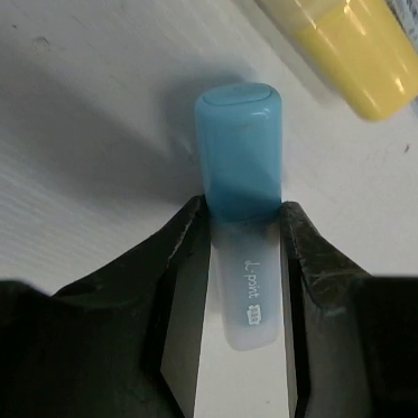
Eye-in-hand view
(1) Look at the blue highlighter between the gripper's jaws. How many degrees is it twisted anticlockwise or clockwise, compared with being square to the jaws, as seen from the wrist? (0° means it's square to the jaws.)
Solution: 1 degree anticlockwise
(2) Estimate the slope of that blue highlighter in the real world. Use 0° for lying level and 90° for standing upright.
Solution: 3 degrees
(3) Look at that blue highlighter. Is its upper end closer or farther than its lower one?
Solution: Closer
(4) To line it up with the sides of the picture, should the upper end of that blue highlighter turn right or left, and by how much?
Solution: Turn it 4 degrees right
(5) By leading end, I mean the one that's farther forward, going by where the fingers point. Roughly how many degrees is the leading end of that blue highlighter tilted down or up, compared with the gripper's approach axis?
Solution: 75 degrees up
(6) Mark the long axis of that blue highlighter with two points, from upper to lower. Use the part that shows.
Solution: (235, 84) and (253, 349)
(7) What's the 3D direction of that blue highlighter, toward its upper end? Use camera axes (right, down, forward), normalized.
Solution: (-0.10, -0.74, -0.66)
